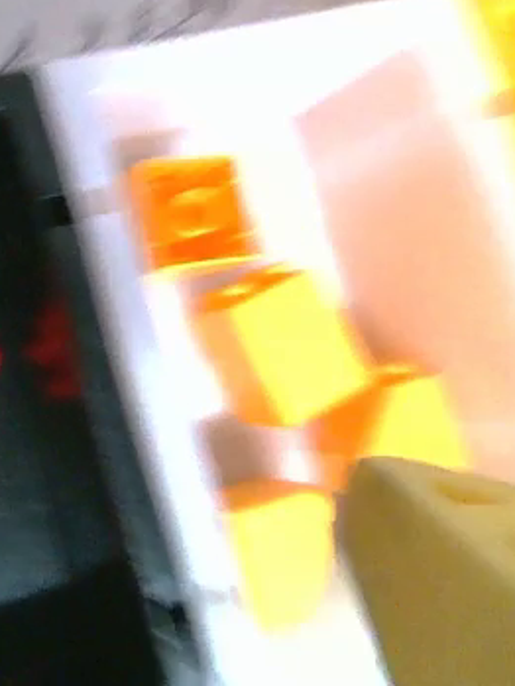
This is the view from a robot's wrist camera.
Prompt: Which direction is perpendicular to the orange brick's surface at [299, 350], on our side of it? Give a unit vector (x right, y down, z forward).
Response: x=0.45, y=-0.05, z=-0.89

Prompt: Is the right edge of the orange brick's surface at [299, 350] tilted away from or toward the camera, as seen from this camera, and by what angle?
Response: 29° away

